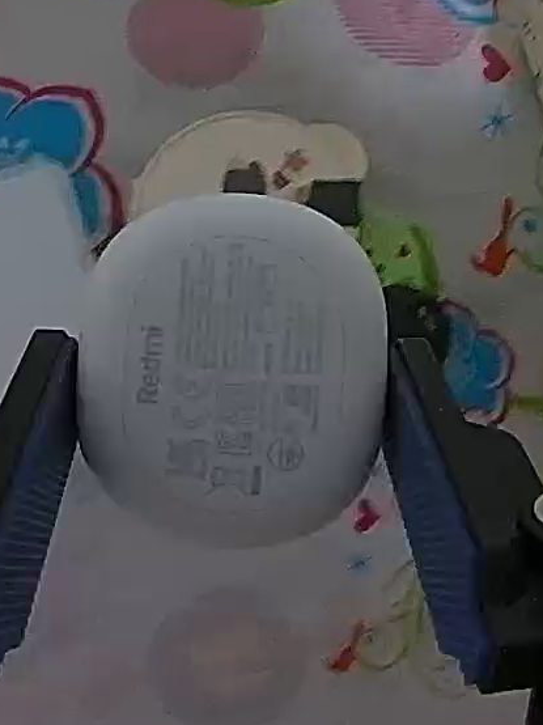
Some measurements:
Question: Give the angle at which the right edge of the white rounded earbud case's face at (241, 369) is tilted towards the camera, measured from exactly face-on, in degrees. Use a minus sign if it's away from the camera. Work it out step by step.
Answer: Normal (right, down, forward): [0.06, 0.00, -1.00]
Result: -1

